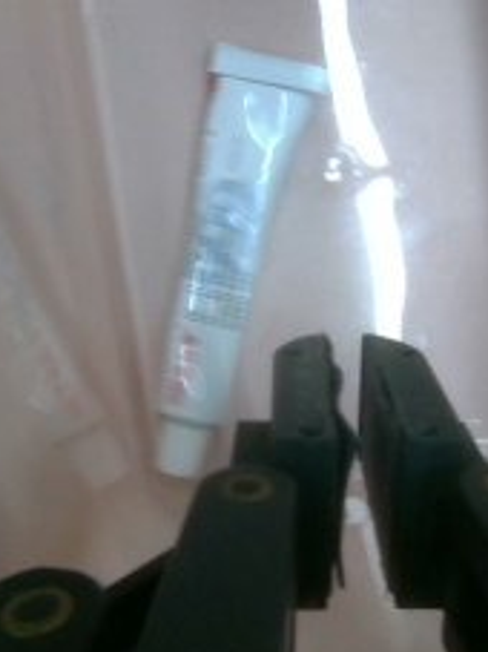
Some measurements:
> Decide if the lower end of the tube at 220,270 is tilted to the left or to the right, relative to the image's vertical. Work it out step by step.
Ends: lower 179,476; upper 265,51
Result: to the left
